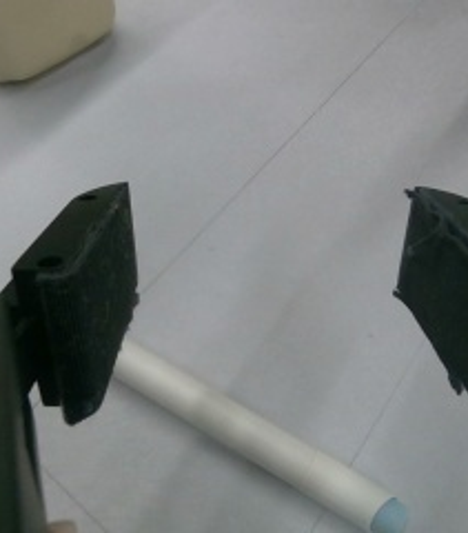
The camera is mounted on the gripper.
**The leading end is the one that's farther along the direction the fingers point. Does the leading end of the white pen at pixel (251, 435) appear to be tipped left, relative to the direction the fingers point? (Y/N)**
Y

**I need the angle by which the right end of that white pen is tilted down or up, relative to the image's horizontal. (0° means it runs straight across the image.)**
down by 31 degrees

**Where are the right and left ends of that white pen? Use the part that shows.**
(404, 527) and (116, 353)

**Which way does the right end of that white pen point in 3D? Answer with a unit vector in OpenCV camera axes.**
x=0.86, y=0.42, z=-0.30

